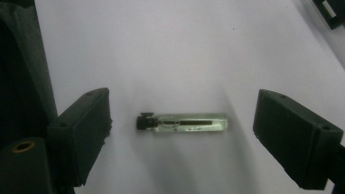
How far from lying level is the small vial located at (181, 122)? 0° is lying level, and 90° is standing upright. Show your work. Ends: left (136, 122); right (227, 122)
Axis, right to left (right, down, forward): [-1.00, 0.00, -0.05]
Up: [0.02, -0.20, -0.98]
Result: 2 deg
